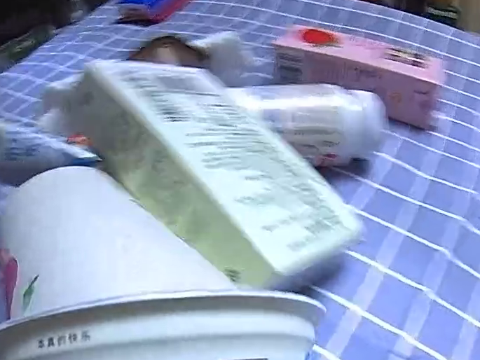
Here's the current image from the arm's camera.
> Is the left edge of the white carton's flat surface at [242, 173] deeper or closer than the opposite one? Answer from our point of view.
closer
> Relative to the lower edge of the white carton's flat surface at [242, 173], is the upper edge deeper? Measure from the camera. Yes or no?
yes
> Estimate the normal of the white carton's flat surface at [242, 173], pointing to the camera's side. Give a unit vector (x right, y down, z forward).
x=0.50, y=-0.66, z=-0.56
